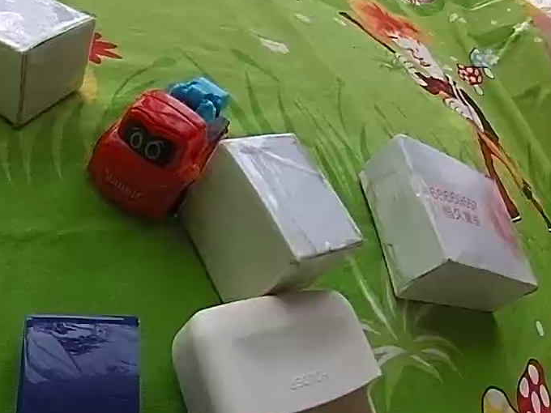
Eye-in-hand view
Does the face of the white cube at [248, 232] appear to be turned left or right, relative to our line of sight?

Left

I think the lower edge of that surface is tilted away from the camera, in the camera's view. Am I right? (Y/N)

Y

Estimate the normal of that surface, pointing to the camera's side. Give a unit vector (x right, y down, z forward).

x=-0.69, y=0.15, z=-0.71

